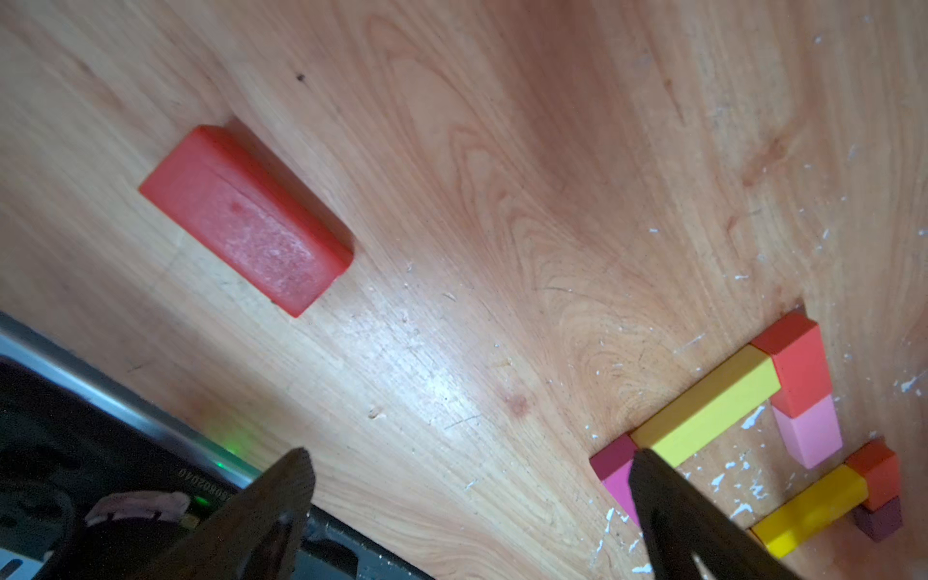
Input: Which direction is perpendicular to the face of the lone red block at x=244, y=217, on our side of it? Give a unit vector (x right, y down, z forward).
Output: (0.18, 0.37, -0.91)
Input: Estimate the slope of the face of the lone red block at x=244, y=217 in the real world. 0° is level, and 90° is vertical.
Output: 1°
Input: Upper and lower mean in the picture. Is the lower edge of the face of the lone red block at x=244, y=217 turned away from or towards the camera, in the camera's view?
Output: away
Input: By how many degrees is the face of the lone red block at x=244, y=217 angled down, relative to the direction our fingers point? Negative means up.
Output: -6
